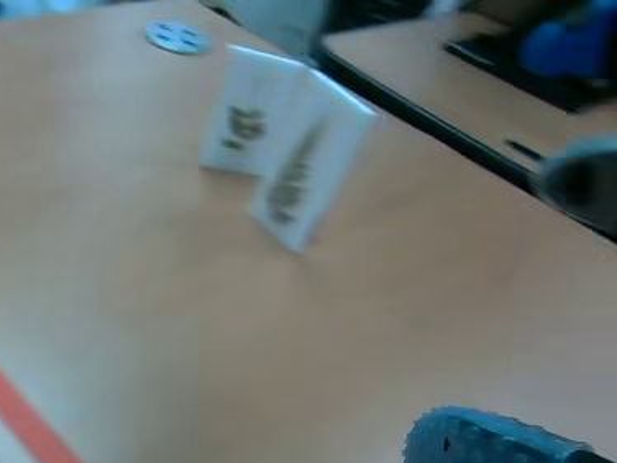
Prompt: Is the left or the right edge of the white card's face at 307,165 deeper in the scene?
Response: The left edge.

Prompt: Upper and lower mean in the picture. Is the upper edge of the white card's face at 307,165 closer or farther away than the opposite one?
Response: Closer.

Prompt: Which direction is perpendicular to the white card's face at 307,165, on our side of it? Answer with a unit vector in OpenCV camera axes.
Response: x=-0.58, y=0.25, z=-0.78

